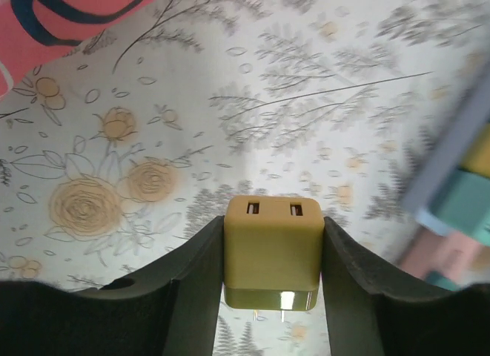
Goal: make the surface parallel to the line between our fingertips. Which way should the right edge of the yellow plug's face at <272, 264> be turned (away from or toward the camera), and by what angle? Turn it toward the camera by 1 deg
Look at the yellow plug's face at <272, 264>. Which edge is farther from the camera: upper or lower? Lower
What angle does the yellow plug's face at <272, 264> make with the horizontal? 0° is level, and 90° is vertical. 18 deg
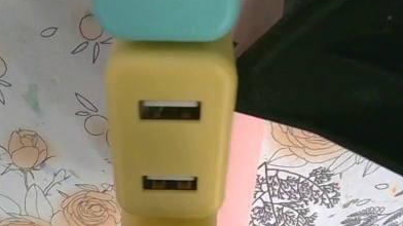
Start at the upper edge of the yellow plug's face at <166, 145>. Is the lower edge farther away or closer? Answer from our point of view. Farther away
